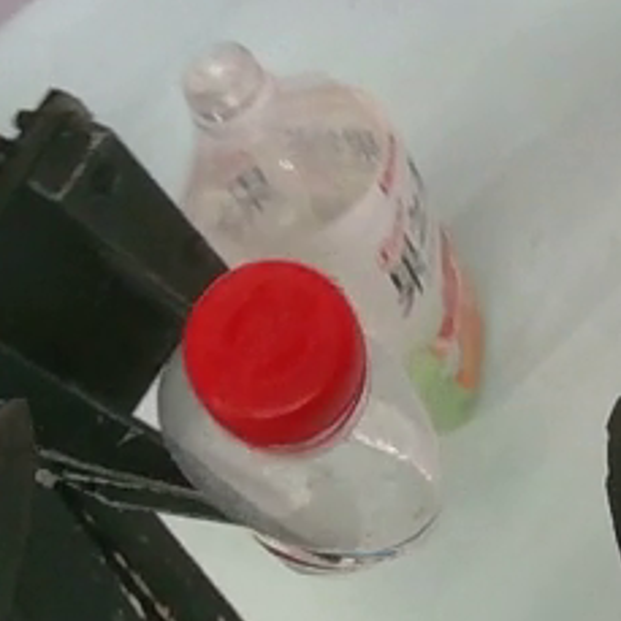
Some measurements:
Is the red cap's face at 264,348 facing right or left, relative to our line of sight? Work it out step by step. Normal (right, down, forward): [-0.19, -0.35, -0.92]
Result: left
